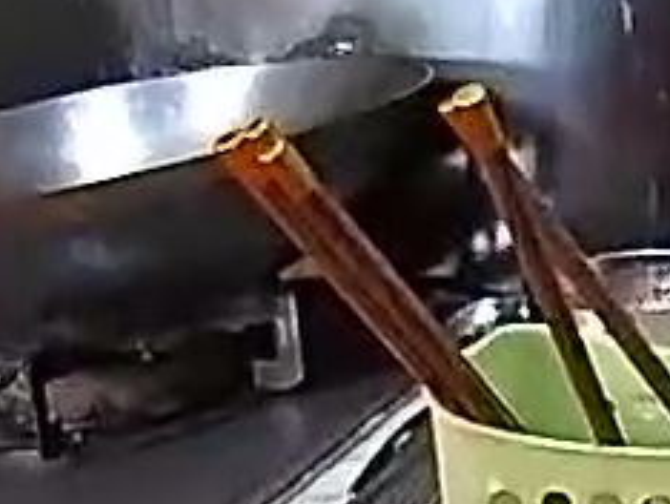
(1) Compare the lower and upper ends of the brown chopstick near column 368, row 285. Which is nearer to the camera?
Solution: Upper.
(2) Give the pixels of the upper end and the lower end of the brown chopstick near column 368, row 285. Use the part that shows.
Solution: column 235, row 130 and column 503, row 439
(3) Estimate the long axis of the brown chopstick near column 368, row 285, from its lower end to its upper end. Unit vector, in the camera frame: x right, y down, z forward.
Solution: x=-0.56, y=-0.64, z=-0.53
